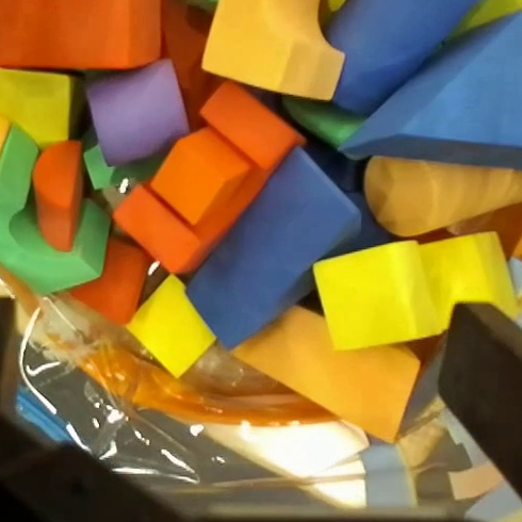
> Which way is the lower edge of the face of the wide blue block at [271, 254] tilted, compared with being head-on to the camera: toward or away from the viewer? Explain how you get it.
Normal (right, down, forward): [-0.55, 0.35, -0.76]
Result: away
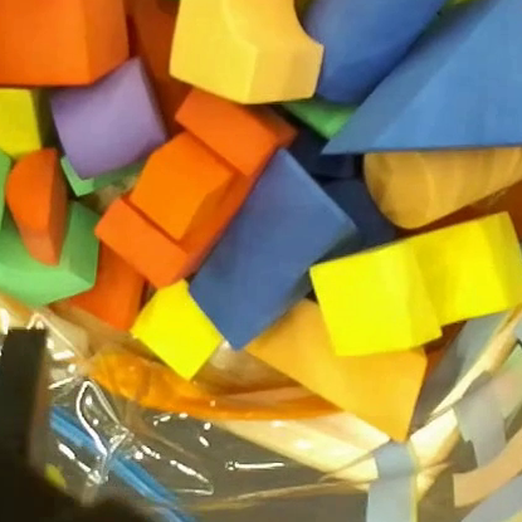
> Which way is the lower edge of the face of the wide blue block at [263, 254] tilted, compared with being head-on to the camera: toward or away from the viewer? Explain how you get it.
Normal (right, down, forward): [-0.59, 0.47, -0.65]
Result: away
